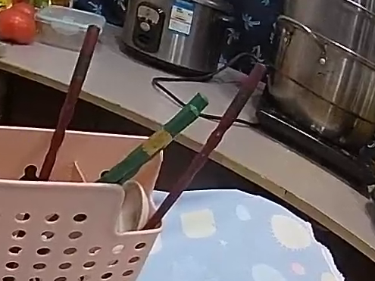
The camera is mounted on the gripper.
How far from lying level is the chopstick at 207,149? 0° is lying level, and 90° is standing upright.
64 degrees.
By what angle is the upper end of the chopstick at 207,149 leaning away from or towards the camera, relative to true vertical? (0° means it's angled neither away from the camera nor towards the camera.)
21 degrees away from the camera.
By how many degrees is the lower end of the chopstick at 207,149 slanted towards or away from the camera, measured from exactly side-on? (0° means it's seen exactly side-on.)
1 degree away from the camera.
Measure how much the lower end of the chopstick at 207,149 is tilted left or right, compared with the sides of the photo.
35 degrees left.
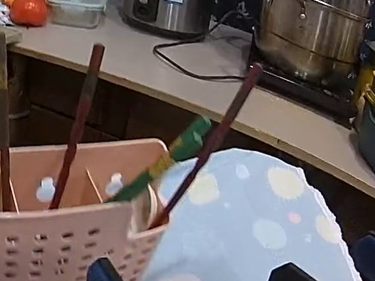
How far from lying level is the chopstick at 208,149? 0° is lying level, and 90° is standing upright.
64 degrees.
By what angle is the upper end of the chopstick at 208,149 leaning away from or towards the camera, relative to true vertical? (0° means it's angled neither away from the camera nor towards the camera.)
23 degrees away from the camera.
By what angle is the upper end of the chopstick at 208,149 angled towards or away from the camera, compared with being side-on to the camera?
10 degrees towards the camera.
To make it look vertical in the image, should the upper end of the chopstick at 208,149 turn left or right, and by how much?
Turn it 33 degrees left.
